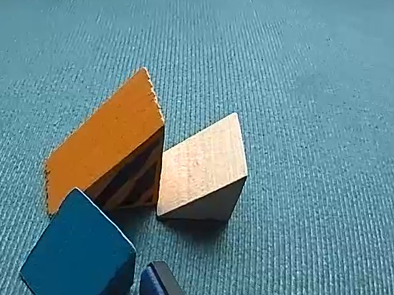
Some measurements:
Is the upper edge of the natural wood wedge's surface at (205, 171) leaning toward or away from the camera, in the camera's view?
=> Away
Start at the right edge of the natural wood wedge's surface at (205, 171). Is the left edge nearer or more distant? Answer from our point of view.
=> More distant
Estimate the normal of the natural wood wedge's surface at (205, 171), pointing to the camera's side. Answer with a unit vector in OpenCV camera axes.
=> (-0.59, -0.50, -0.64)
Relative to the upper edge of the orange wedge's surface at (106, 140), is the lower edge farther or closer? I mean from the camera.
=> Closer
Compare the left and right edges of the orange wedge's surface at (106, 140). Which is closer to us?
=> Right
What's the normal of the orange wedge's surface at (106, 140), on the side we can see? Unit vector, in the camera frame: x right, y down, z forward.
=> (-0.59, -0.35, -0.72)
